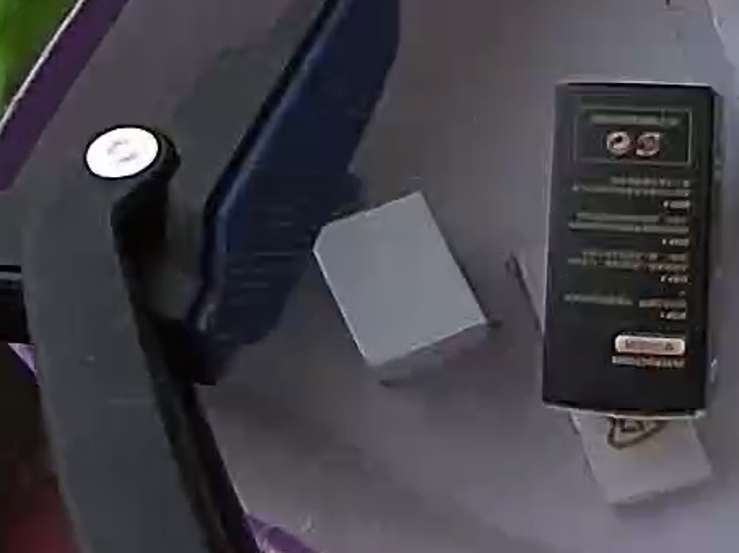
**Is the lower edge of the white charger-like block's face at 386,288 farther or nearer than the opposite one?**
Nearer.

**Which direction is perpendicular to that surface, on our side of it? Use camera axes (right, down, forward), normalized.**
x=-0.10, y=-0.17, z=-0.98

